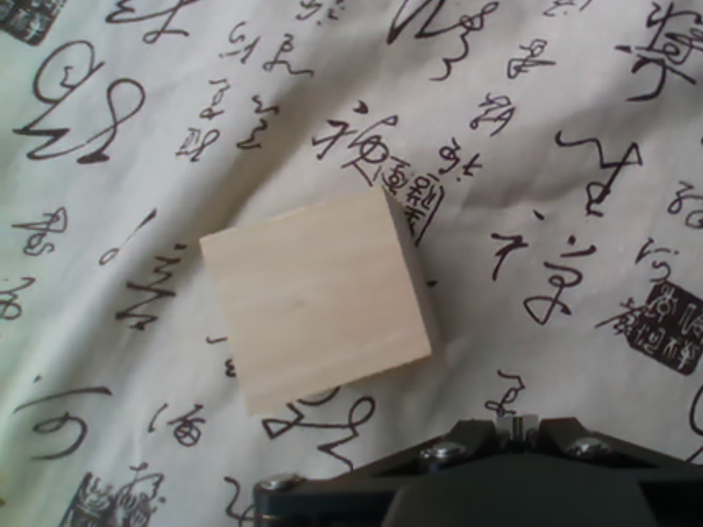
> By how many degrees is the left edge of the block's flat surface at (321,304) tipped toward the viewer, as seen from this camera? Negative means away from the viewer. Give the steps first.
Normal (right, down, forward): x=-0.21, y=-0.06, z=-0.98
Result: -14
